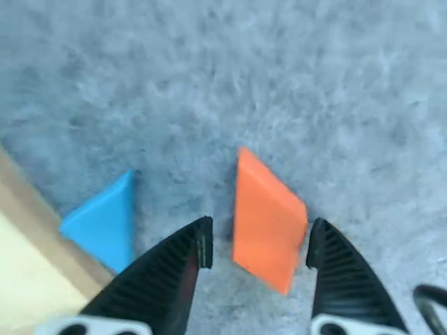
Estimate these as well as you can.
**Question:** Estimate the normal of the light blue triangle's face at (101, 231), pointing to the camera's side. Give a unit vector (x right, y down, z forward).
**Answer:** [0.04, 0.51, -0.86]

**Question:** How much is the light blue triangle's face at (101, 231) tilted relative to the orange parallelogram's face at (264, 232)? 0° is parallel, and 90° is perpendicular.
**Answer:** 5 deg.

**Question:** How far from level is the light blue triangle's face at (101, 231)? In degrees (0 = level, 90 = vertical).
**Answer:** 4 deg.

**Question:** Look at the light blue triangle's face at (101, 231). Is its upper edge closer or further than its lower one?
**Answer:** Closer.

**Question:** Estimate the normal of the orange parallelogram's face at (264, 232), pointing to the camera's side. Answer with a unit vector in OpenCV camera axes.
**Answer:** [-0.04, 0.49, -0.87]

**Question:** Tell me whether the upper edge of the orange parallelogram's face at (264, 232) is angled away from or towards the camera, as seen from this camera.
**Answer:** Towards the camera.

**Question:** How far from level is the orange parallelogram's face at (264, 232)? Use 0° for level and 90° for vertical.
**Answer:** 1 deg.

